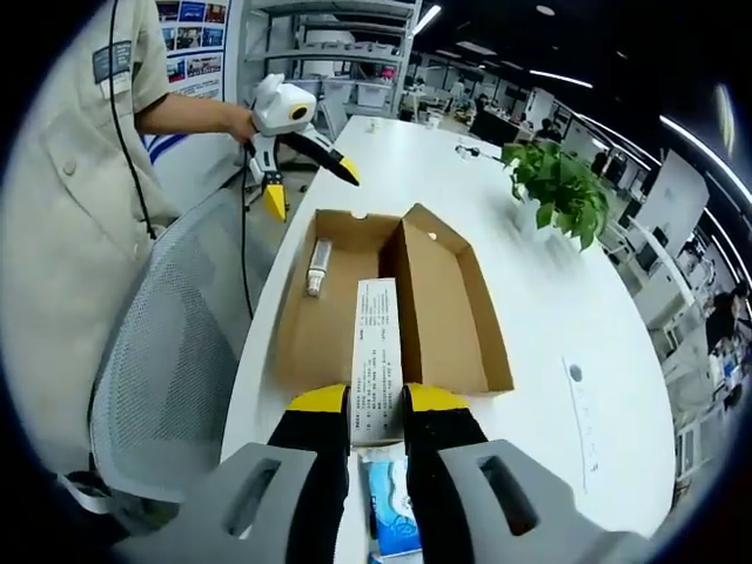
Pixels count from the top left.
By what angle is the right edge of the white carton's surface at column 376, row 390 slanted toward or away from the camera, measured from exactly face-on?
toward by 4 deg
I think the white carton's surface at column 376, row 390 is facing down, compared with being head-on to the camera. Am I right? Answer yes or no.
no
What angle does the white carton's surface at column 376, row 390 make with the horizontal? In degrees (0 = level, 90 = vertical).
15 deg
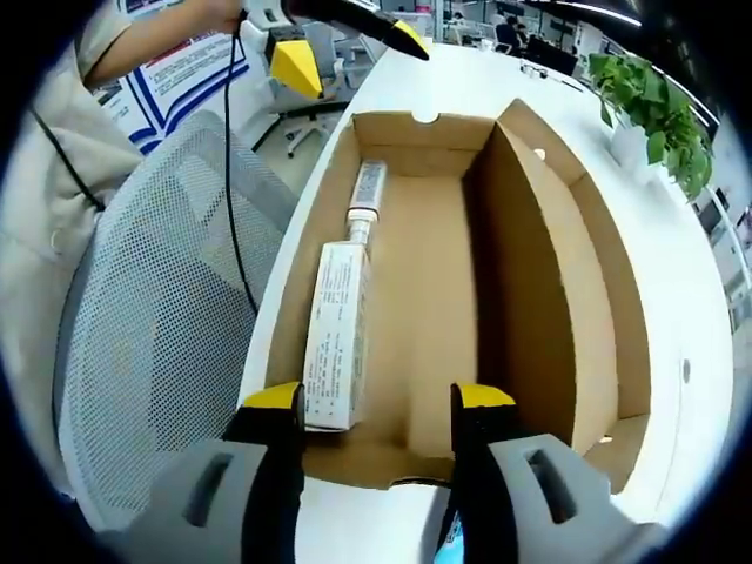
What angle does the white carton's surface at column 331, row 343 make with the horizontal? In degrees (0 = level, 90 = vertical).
4 deg
